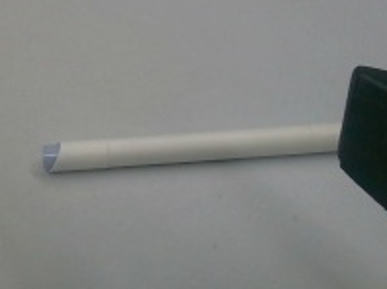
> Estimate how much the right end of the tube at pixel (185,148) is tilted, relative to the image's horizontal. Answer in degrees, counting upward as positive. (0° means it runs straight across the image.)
4
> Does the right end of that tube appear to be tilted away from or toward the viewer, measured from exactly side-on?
Away from the viewer
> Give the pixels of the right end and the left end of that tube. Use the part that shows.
(343,137) and (43,158)
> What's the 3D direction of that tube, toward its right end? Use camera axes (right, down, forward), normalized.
(0.96, -0.08, 0.25)
